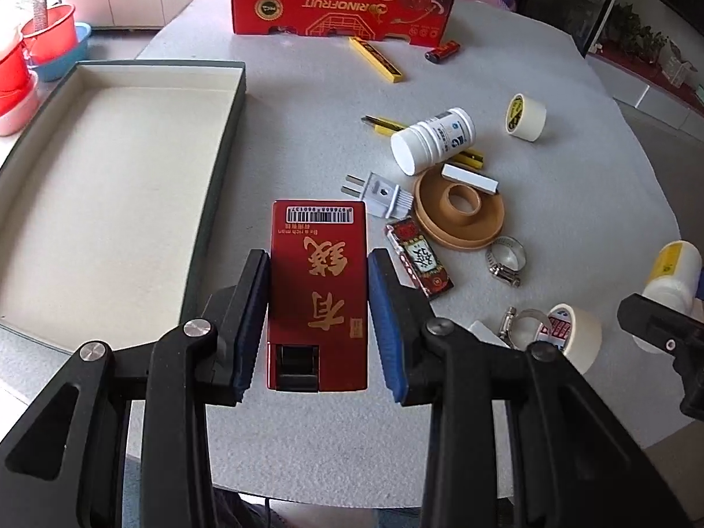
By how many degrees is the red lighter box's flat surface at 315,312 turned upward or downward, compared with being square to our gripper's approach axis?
40 deg up.

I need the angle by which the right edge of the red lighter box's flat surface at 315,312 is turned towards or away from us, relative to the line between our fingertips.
1 deg towards.

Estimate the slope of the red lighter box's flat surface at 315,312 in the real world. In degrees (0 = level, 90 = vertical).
16 deg.

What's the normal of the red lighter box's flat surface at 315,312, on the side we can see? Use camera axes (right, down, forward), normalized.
x=0.08, y=-0.16, z=-0.98

